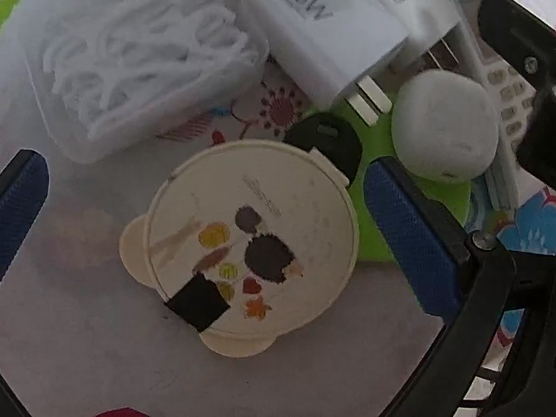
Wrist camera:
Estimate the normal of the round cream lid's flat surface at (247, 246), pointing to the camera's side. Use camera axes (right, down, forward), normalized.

[0.16, 0.09, -0.98]

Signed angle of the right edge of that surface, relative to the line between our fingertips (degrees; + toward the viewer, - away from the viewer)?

3

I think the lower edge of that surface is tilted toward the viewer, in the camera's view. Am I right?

No.

